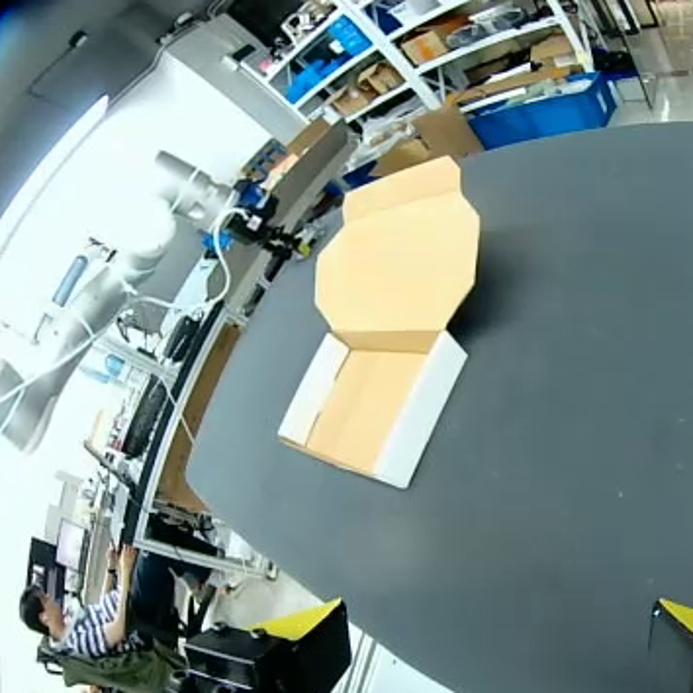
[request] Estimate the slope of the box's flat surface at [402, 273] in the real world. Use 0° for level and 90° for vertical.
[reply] 29 degrees
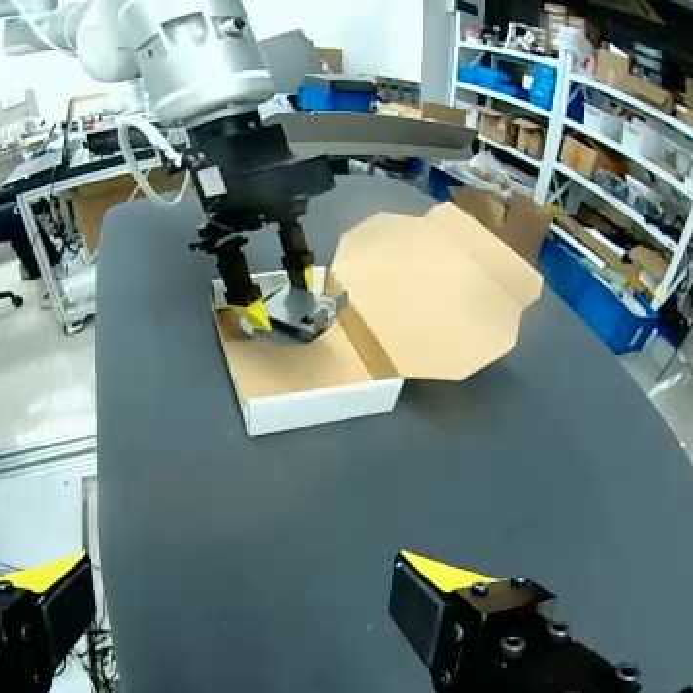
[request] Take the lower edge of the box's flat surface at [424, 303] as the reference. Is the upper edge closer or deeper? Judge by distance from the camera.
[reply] deeper
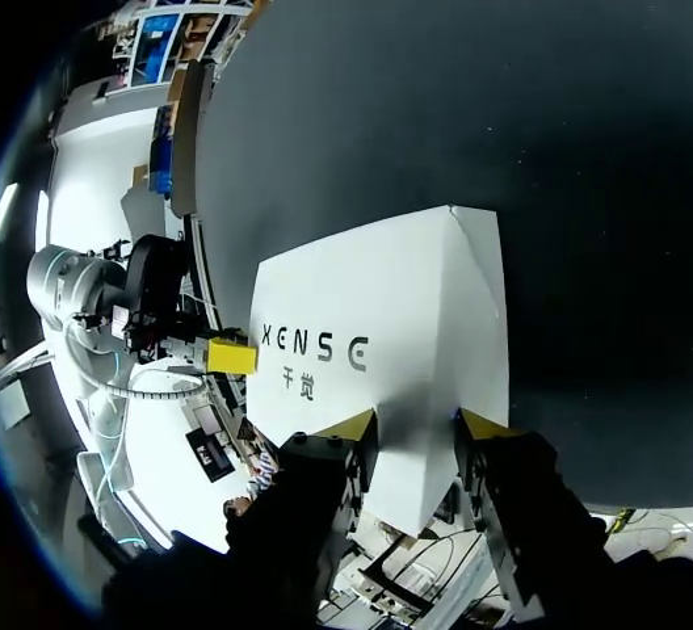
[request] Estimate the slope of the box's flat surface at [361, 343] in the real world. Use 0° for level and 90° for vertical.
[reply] 21 degrees
